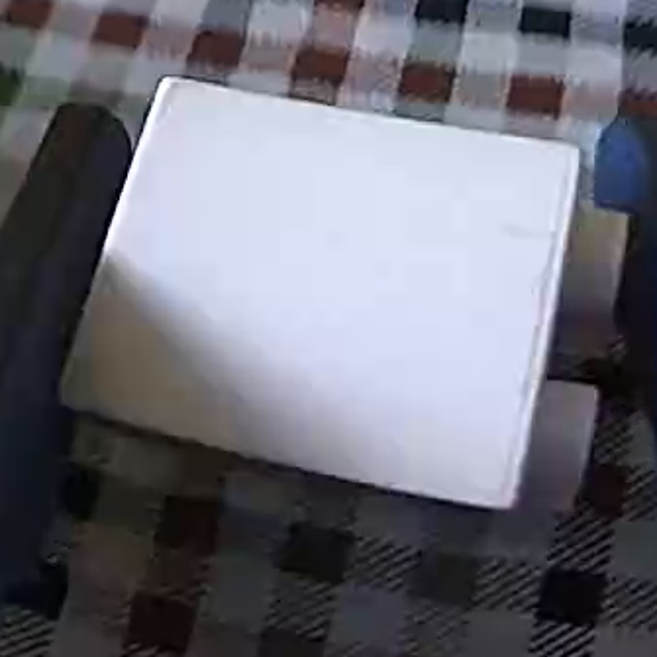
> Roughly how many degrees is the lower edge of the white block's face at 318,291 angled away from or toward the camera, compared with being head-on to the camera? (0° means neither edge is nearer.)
toward by 16°
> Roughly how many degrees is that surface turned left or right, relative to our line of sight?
left by 8°
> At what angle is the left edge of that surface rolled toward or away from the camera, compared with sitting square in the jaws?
away by 7°
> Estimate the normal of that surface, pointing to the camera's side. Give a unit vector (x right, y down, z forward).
(-0.13, -0.24, -0.96)
